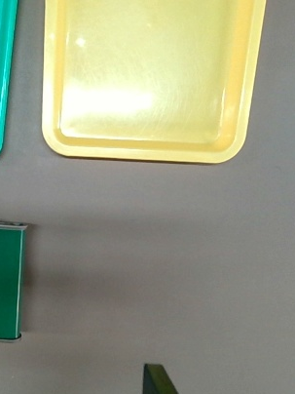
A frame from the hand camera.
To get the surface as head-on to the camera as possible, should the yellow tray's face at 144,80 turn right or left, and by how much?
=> turn it left by 11 deg
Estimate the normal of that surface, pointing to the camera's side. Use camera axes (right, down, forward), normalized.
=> [0.20, 0.13, -0.97]
